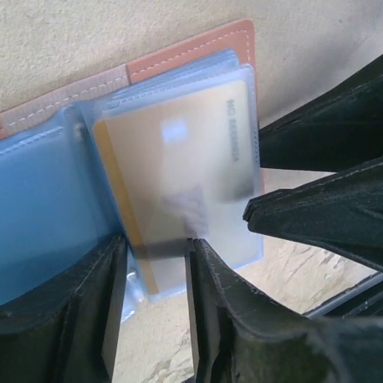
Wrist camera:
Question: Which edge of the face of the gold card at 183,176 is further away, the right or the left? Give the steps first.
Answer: Normal (right, down, forward): (0.40, 0.40, -0.82)
Result: Right.

